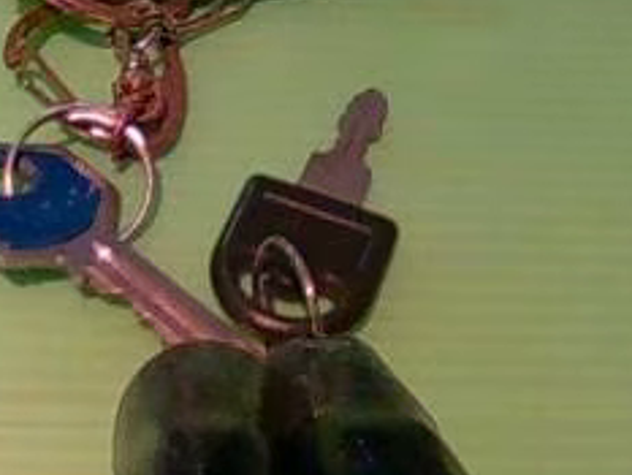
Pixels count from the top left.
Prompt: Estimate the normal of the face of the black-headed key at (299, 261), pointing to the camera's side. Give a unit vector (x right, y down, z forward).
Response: [0.10, -0.52, -0.85]

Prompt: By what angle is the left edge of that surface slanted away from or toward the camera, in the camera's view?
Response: 6 degrees toward the camera

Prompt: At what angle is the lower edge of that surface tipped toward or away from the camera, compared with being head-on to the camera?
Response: 30 degrees toward the camera

